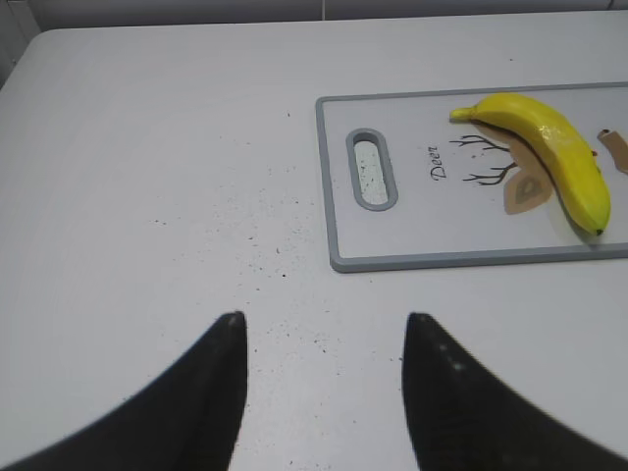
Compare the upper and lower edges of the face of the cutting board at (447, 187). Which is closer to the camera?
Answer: lower
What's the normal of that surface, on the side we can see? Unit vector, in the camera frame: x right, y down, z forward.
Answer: (-0.04, -0.60, -0.80)
